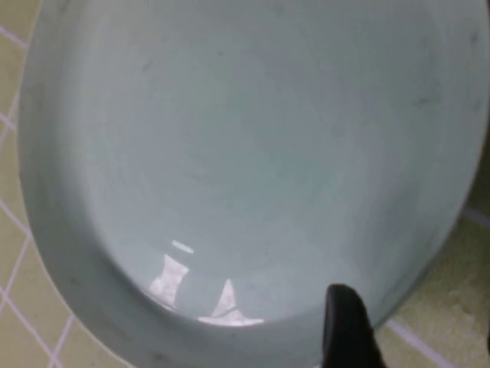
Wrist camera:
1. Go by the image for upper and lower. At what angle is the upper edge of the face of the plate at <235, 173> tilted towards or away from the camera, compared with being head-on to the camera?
2 degrees away
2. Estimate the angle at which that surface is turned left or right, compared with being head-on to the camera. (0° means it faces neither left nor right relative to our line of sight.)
32 degrees left
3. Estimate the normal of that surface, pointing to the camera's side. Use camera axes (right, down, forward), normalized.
[-0.52, -0.01, -0.85]
